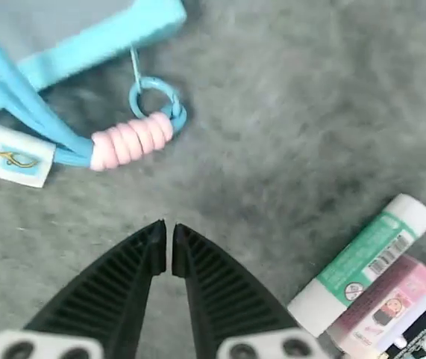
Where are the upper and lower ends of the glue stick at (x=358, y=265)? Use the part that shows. (x=419, y=201) and (x=301, y=326)
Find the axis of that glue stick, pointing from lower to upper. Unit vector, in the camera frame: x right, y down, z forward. (0.68, -0.74, 0.01)
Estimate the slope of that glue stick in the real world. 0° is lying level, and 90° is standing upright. 3°
